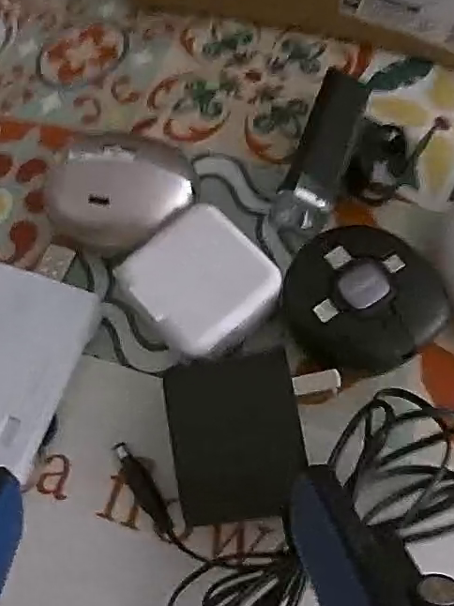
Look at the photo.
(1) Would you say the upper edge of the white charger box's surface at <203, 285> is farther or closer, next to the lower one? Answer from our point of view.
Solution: farther
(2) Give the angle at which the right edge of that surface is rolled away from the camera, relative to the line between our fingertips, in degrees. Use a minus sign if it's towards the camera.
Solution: -7
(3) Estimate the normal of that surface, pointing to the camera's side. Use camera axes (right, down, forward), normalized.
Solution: (-0.01, -0.34, -0.94)
